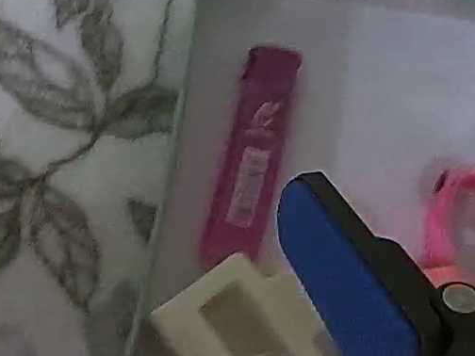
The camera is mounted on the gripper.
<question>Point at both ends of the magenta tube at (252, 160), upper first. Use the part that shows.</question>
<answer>(278, 46) and (220, 273)</answer>
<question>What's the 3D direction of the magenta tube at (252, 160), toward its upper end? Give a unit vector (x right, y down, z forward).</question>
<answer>x=0.23, y=-0.91, z=0.33</answer>
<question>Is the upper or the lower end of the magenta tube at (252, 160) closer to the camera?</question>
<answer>The lower end.</answer>
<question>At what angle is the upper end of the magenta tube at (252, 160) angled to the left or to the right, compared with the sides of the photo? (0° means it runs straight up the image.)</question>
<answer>To the right by 14°.</answer>
